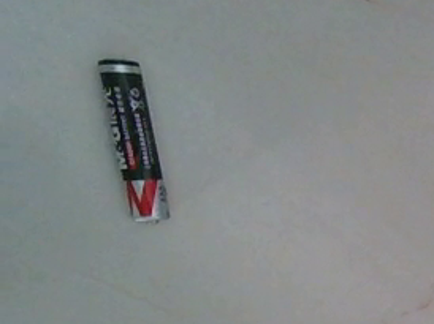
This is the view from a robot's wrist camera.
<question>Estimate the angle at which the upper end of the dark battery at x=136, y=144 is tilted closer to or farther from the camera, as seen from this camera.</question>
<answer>2° farther.</answer>
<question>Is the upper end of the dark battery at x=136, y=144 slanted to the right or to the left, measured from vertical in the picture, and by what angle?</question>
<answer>12° left.</answer>
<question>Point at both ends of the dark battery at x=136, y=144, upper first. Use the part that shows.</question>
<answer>x=117, y=59 and x=152, y=222</answer>
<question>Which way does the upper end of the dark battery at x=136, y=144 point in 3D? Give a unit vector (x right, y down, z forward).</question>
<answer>[-0.10, -0.99, 0.01]</answer>
